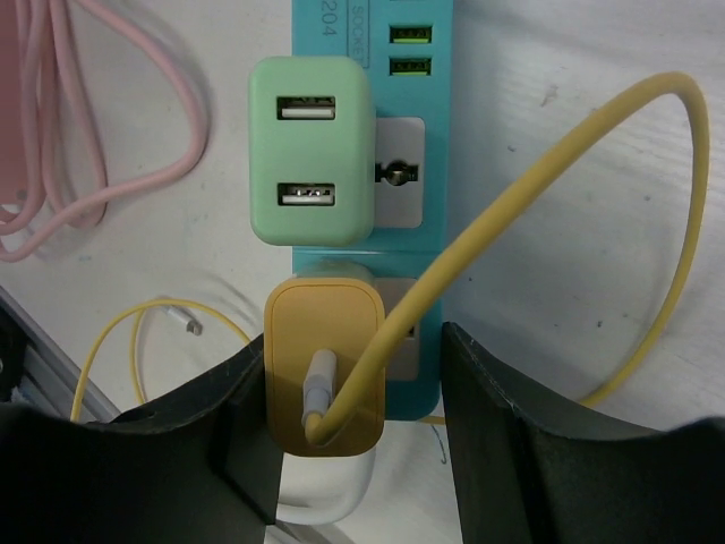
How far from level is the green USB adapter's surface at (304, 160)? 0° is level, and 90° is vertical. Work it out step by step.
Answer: Normal (right, down, forward): x=-0.01, y=0.09, z=-1.00
Up: x=-0.51, y=0.11, z=-0.85
Result: 30°.
